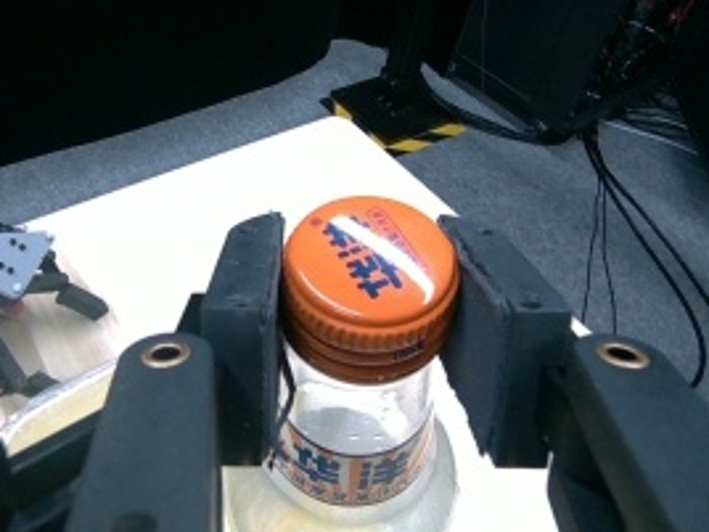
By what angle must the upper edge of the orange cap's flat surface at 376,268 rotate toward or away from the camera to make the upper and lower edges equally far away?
Turn it toward the camera by 43°.
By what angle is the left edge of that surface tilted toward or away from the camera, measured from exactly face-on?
Toward the camera by 7°.
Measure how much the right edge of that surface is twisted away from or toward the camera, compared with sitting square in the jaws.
0°.
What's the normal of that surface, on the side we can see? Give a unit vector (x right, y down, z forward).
[0.06, -0.69, -0.72]
